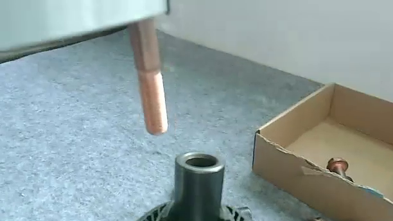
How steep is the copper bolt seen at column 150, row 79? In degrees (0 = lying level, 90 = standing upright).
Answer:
84 deg
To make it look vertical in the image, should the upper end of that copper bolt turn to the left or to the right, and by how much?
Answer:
turn it right by 9 deg
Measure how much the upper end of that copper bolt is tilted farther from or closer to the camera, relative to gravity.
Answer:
farther by 6 deg
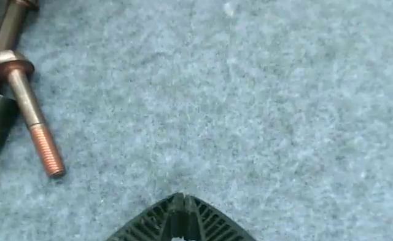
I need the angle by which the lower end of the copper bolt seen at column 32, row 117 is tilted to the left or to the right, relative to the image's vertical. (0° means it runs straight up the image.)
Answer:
right by 23 deg
